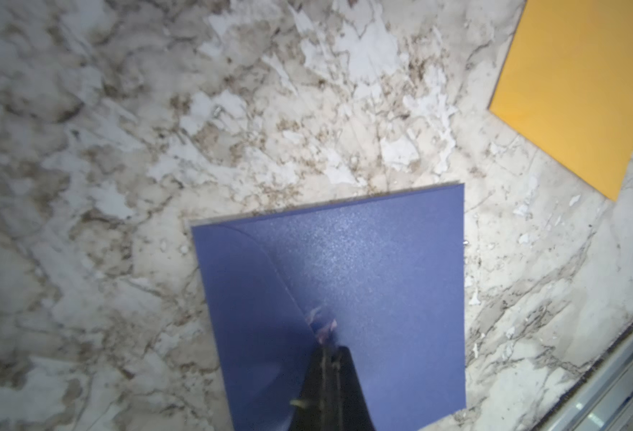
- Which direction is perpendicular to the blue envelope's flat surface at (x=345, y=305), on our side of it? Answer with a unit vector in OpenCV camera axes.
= [0.25, 0.12, -0.96]
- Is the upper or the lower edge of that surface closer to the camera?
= upper
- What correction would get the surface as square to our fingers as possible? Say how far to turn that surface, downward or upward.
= turn it 19 deg down
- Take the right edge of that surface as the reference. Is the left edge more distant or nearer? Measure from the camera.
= nearer
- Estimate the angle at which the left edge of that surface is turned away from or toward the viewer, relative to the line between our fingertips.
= 17 deg toward
